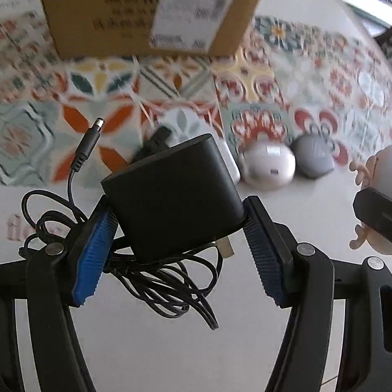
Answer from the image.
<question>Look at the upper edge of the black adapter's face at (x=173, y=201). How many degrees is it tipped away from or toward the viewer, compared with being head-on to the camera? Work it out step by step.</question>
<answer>Normal (right, down, forward): (0.05, 0.14, -0.99)
Result: 9° toward</answer>
